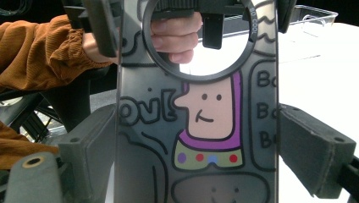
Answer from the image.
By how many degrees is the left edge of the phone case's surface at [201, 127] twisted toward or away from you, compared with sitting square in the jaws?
1° away from me.

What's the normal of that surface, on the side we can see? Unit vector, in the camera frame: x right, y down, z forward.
(-0.01, -0.01, -1.00)

